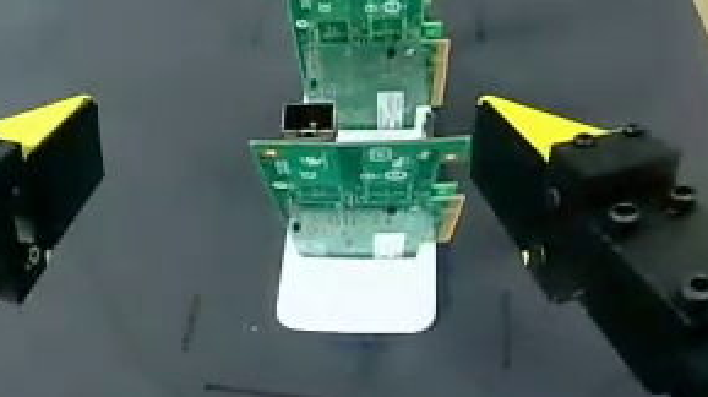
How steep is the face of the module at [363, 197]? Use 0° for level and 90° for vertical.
90°

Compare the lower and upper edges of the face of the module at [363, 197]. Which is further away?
the lower edge

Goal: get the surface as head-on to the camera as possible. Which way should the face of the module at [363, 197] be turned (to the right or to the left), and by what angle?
turn it to the right by 3°

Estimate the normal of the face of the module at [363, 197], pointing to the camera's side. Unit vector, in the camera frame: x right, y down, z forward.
(-0.03, 0.92, -0.40)

